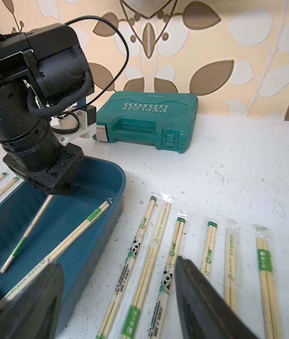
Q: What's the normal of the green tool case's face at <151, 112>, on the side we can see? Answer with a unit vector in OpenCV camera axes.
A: [-0.03, -0.73, -0.68]
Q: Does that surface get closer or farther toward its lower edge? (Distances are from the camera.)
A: closer
